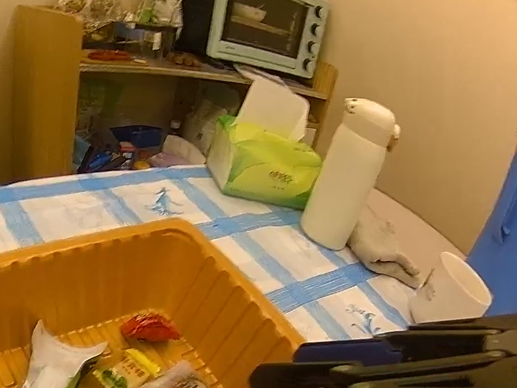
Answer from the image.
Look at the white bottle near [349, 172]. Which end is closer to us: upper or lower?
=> Upper
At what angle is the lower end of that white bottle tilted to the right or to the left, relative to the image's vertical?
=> Left by 23°
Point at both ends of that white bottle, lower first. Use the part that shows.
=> [316, 242] and [376, 102]
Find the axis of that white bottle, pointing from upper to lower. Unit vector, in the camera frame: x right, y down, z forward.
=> [-0.35, 0.85, 0.39]
